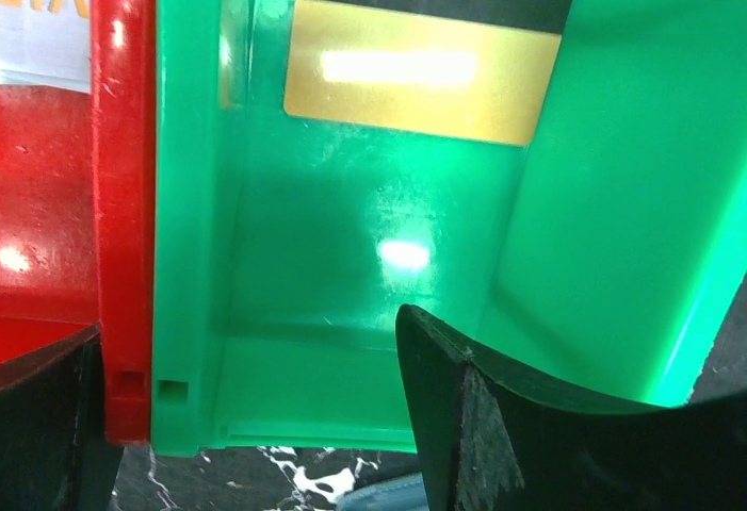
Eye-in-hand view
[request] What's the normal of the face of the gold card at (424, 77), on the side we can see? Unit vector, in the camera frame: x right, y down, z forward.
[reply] [0.20, 0.35, -0.92]
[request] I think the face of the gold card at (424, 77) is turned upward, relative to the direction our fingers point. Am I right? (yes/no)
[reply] yes
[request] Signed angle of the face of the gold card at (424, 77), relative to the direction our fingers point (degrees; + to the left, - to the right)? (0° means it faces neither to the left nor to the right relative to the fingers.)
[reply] -2
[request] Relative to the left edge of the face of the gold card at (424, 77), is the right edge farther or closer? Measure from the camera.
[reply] farther
